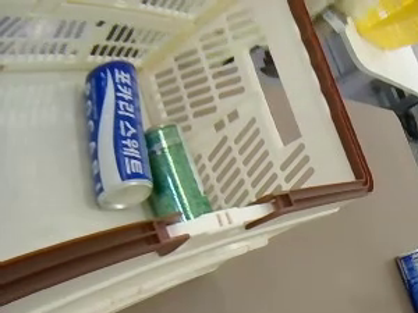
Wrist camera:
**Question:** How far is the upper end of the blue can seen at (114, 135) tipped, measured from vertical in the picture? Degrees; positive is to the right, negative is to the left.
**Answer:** -6

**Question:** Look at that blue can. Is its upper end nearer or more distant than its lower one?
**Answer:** More distant.

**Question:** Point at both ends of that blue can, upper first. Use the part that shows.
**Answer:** (110, 61) and (124, 209)

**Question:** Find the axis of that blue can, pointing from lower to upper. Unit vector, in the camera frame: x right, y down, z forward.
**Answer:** [-0.20, -0.91, 0.36]

